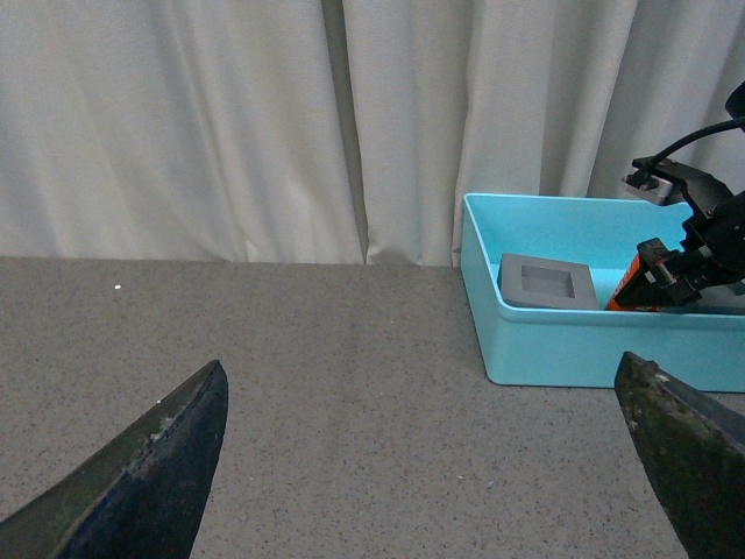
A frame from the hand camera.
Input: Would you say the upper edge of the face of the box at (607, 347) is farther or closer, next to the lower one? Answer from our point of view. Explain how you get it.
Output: Normal (right, down, forward): [-0.05, 0.65, -0.76]
Result: Closer
